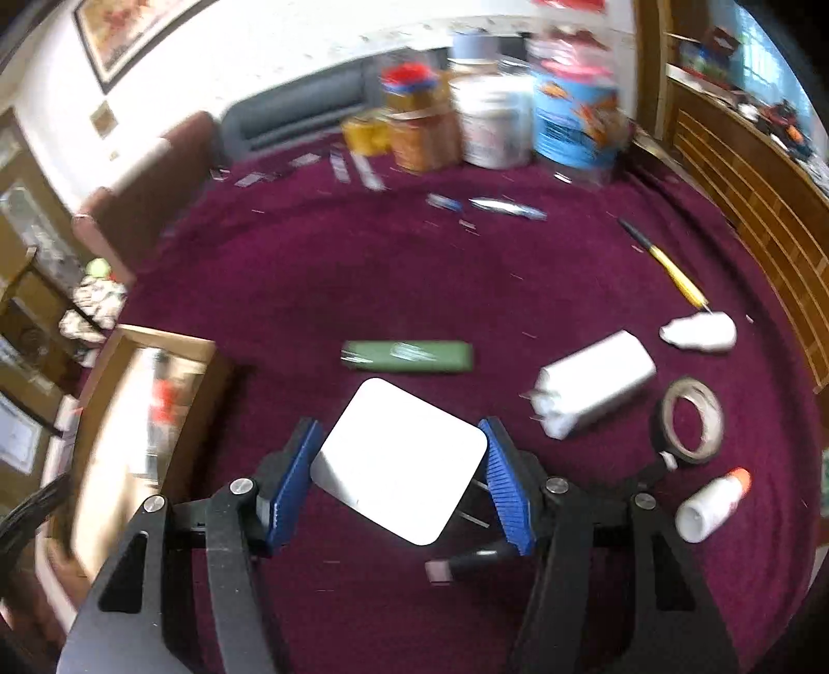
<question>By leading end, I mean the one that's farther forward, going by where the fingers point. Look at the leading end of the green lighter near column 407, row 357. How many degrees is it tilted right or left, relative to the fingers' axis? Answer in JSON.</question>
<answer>{"direction": "left", "degrees": 75}</answer>
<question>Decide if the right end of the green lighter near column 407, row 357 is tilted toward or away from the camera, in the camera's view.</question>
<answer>Toward</answer>
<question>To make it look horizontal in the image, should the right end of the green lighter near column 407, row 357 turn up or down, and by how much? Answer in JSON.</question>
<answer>{"turn": "up", "degrees": 2}</answer>
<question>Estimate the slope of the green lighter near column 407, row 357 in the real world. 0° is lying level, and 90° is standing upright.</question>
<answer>1 degree</answer>
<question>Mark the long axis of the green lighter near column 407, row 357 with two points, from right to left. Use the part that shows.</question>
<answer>column 473, row 359 and column 341, row 354</answer>
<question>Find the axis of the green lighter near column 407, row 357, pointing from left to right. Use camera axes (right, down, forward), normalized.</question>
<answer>x=0.98, y=0.03, z=-0.21</answer>
